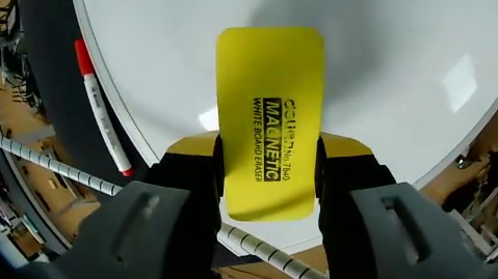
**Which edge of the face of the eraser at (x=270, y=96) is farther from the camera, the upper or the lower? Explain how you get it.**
Normal (right, down, forward): (-0.06, 0.46, -0.89)
Result: lower

